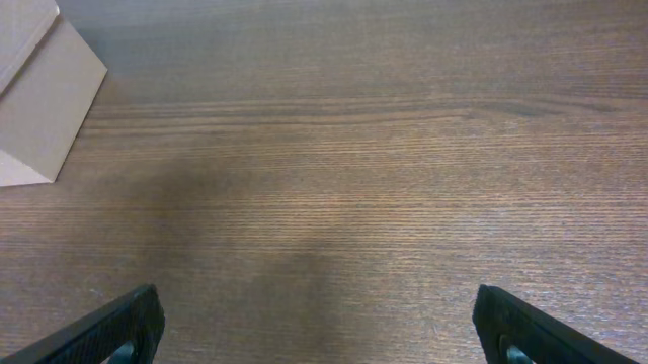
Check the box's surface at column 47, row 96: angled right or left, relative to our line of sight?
Right
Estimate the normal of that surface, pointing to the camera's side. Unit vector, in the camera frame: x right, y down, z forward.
x=1.00, y=-0.02, z=-0.01
